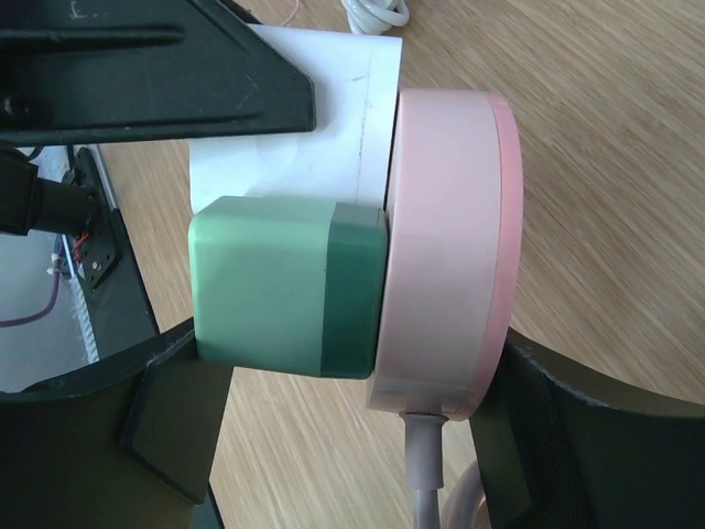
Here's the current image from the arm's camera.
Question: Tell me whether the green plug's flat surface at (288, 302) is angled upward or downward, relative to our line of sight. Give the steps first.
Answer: Normal (right, down, forward): (-0.13, 0.34, -0.93)
Result: down

